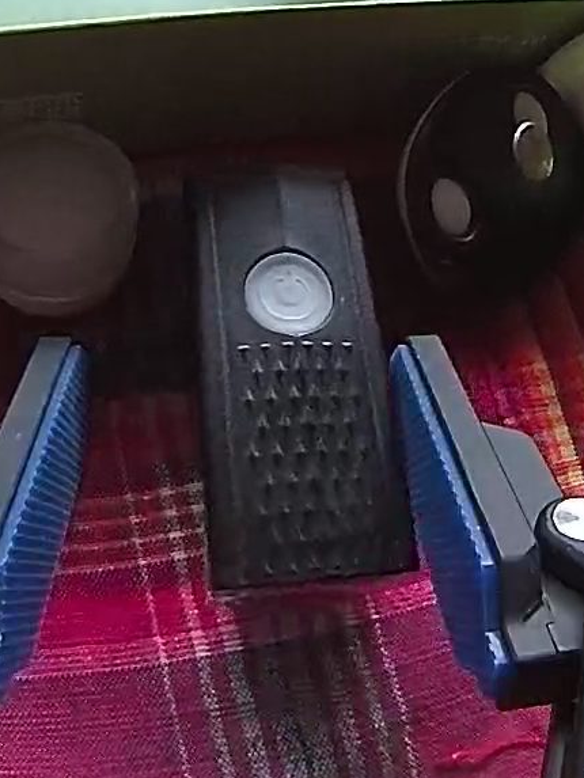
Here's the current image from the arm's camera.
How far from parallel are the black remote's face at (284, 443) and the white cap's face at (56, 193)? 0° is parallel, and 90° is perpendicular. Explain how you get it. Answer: Normal (right, down, forward): [0.17, -0.29, -0.94]
Other normal: [0.23, -0.16, -0.96]
Result: 8 degrees
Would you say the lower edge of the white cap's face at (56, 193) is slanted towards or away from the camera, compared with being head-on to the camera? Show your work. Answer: Normal (right, down, forward): [0.23, -0.16, -0.96]
Result: towards the camera
